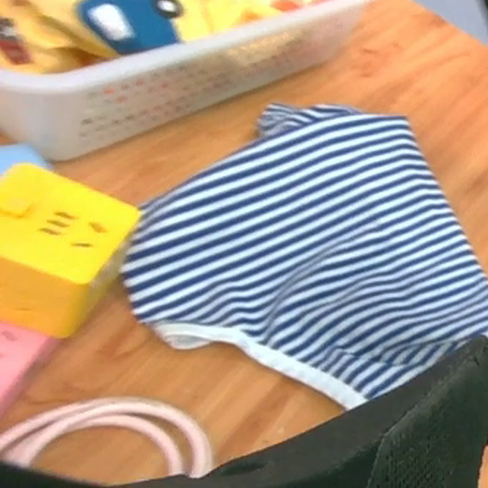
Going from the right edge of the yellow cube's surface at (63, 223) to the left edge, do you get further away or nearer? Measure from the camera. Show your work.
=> Normal (right, down, forward): x=0.28, y=-0.55, z=-0.79
Result: Nearer
